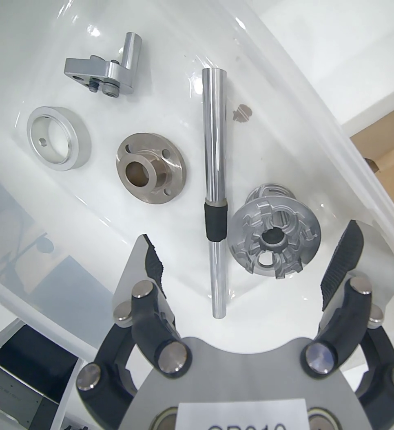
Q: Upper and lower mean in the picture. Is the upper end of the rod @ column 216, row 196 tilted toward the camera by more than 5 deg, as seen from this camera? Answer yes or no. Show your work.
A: Ends: upper column 213, row 68; lower column 219, row 318
Axis, lower to upper (right, down, forward): (-0.06, -0.92, -0.39)
Result: yes
